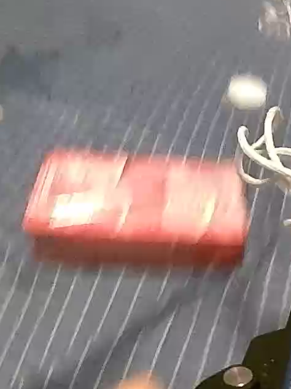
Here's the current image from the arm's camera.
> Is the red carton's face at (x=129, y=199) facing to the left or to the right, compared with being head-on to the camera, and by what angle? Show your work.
Normal (right, down, forward): [-0.01, -0.59, -0.80]
Result: 4 degrees to the left.
